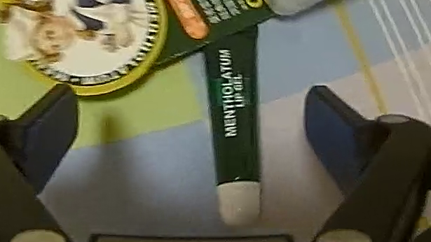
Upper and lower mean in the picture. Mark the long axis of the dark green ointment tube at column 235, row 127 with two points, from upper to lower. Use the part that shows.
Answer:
column 231, row 28 and column 239, row 225
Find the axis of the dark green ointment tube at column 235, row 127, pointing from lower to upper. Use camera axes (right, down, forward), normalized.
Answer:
(-0.03, -0.96, 0.29)
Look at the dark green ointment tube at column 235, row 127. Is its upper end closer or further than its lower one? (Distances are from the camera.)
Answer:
Further
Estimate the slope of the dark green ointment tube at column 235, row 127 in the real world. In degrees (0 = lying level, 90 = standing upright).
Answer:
6 degrees
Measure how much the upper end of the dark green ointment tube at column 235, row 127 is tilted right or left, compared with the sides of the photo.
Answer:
Left by 3 degrees
